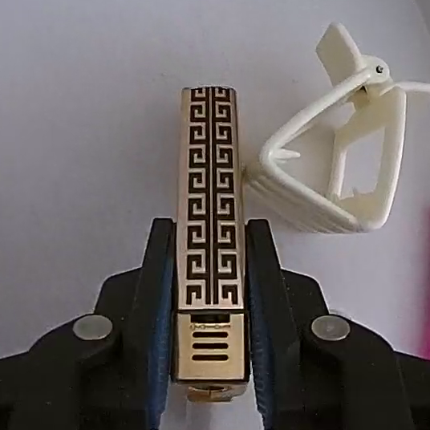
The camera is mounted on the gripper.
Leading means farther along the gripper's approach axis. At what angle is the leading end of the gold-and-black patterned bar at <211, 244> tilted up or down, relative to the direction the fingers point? Up by 42 deg
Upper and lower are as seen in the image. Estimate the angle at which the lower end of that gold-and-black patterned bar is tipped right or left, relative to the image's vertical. 0 deg
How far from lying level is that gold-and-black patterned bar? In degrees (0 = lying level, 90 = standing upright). 19 deg
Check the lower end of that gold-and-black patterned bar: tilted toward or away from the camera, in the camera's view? Toward
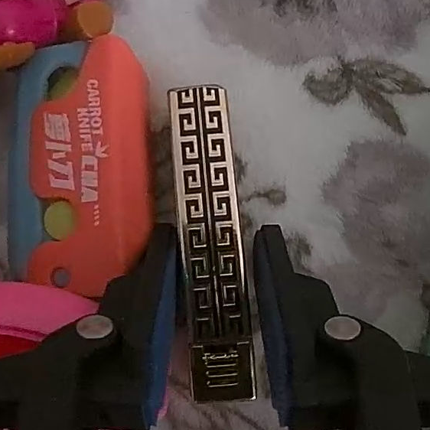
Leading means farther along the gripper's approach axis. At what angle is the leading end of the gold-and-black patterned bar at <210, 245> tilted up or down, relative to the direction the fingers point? Up by 58 deg
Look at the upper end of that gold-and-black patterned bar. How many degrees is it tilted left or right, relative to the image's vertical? Left by 6 deg
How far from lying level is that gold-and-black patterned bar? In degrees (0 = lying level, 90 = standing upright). 1 deg
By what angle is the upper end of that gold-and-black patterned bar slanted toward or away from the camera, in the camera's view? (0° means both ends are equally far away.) Away by 2 deg
